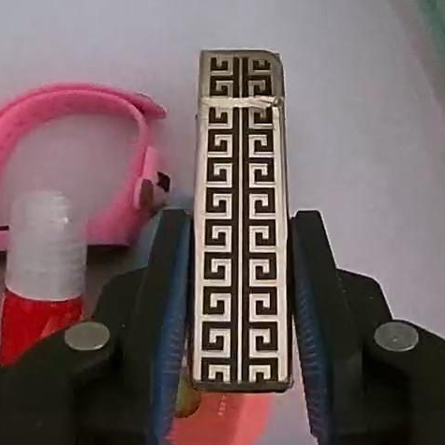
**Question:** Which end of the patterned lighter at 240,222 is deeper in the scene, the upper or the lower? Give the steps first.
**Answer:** Ends: upper 241,50; lower 238,392
Axis, lower to upper (right, down, forward): [0.02, -0.95, 0.31]
Result: Upper

